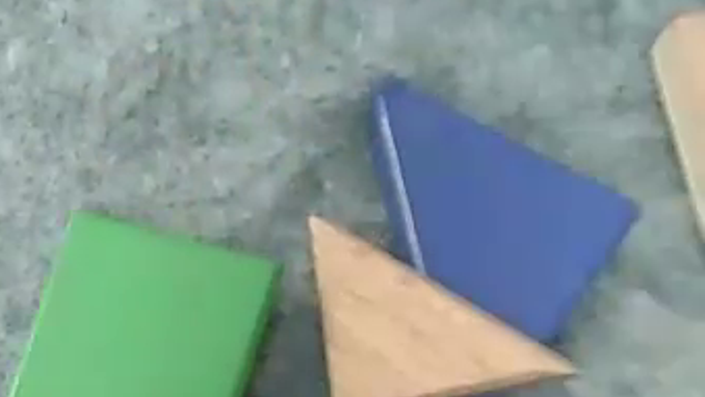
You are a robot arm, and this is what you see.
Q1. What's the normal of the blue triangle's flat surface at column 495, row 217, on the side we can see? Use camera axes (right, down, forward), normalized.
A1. (0.21, -0.39, -0.89)

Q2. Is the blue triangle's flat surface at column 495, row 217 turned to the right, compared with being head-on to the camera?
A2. Yes.

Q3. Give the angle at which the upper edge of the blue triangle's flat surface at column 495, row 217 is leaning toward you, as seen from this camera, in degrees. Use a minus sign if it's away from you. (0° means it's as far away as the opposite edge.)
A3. -23

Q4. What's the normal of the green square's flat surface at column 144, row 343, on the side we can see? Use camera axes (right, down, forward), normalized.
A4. (0.20, -0.39, -0.90)

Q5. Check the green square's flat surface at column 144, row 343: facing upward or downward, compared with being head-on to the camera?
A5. Upward.

